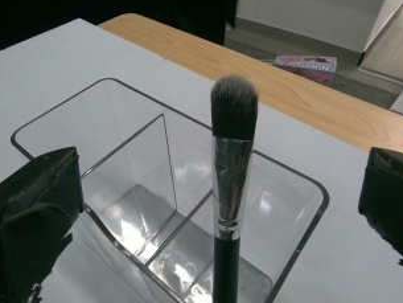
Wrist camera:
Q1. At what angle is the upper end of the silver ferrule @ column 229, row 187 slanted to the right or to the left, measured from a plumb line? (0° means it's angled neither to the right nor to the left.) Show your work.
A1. Ends: upper column 232, row 137; lower column 226, row 239
Axis, lower to upper (right, down, forward): (0.03, -0.97, -0.25)
Up: (-0.01, -0.66, -0.75)
Result: to the left by 3 degrees

